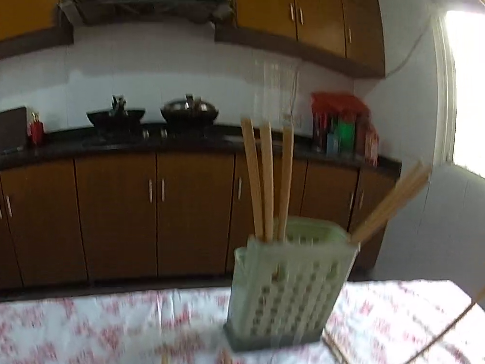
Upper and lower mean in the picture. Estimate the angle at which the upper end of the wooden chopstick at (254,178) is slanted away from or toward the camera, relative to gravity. Toward the camera by 28 degrees.
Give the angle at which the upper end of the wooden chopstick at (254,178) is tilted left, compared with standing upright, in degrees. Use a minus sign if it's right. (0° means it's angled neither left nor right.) 10
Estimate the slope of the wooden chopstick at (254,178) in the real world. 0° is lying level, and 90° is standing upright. 60 degrees.
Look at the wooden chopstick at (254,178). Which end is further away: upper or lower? The lower end.
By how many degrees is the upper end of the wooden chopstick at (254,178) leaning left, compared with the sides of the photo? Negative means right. 6
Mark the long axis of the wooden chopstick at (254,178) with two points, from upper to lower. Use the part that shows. (245,117) and (259,240)
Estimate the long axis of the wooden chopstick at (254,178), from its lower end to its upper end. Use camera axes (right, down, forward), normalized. x=-0.09, y=-0.79, z=-0.60
